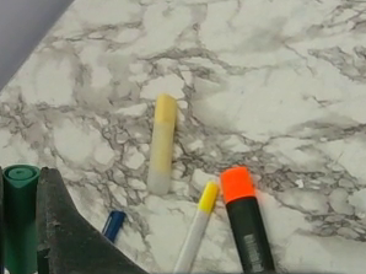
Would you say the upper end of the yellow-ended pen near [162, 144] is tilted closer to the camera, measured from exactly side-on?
Nope
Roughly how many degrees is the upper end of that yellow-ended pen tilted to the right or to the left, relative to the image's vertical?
6° right
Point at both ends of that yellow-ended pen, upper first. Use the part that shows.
[167, 94] and [157, 194]
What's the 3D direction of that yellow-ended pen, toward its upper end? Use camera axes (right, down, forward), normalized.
[0.07, -0.83, 0.55]
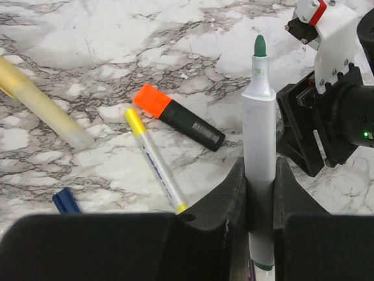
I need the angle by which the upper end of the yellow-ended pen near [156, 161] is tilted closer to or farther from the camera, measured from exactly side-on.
7° farther
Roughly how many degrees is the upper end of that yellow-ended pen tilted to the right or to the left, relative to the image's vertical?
29° left
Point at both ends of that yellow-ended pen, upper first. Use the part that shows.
[127, 109] and [183, 211]
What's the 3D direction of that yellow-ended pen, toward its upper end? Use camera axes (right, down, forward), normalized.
[-0.47, -0.88, 0.12]
